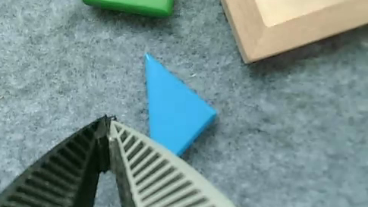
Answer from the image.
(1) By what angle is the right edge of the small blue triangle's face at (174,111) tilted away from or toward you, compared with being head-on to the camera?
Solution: 2° toward.
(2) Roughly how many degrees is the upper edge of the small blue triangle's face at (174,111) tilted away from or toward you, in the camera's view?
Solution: 0°.
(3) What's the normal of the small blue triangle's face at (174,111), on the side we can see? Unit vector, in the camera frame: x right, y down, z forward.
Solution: x=-0.01, y=-0.03, z=-1.00
